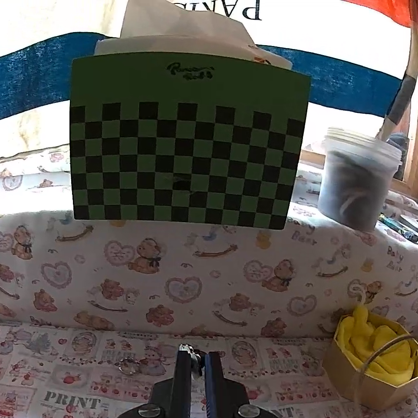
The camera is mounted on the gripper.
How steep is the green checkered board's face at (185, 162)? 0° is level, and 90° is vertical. 86 deg.
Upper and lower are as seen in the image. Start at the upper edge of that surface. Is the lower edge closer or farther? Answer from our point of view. Farther.
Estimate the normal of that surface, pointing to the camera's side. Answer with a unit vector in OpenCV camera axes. x=0.09, y=0.34, z=-0.94
